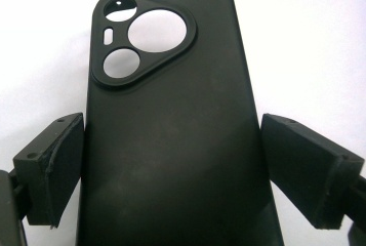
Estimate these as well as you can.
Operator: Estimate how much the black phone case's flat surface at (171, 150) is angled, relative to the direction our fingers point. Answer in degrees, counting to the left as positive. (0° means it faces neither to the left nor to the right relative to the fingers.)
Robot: 4
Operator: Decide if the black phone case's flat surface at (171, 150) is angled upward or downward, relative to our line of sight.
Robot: up
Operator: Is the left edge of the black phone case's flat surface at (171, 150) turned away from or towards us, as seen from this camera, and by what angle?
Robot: towards by 3 deg
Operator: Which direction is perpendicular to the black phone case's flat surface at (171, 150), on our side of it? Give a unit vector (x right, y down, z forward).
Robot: [0.09, -0.35, -0.93]
